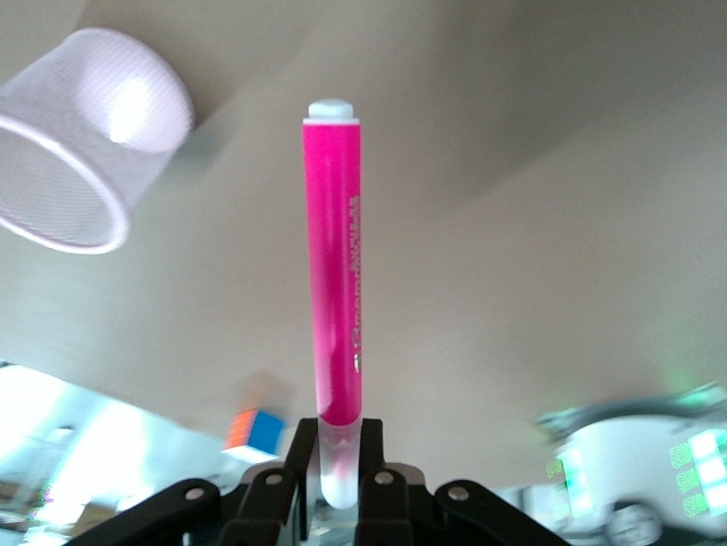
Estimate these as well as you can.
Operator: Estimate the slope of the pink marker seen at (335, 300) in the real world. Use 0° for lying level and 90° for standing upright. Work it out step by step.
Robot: Ends: upper (329, 100); lower (342, 508)
Axis, lower to upper (right, down, forward): x=0.00, y=-0.93, z=-0.37
Up: x=-0.15, y=0.78, z=-0.60
Result: 31°
